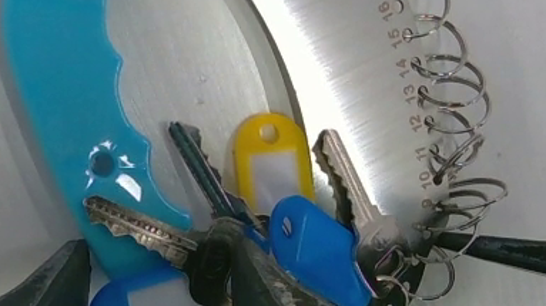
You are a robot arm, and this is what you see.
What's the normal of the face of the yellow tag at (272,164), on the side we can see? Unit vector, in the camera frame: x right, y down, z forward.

x=0.44, y=-0.03, z=-0.90

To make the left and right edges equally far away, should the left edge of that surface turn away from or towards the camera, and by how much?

Turn it away from the camera by 26 degrees.

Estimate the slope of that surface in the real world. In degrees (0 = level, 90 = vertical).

7 degrees.

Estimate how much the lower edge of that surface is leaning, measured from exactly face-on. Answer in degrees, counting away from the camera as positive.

-1

